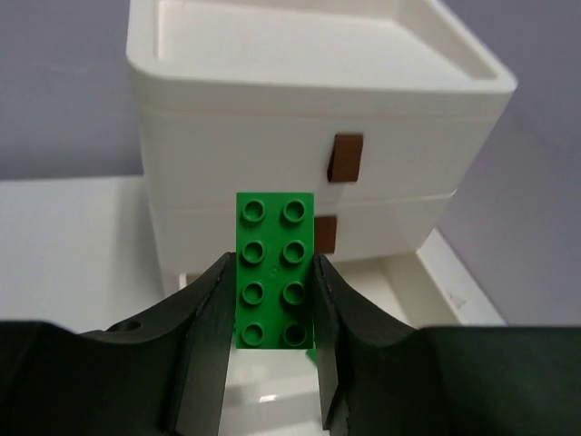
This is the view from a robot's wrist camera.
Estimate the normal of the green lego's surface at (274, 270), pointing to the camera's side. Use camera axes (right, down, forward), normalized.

(0.03, -0.12, -0.99)

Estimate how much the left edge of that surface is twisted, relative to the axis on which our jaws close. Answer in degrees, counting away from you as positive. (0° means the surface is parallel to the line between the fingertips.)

-2

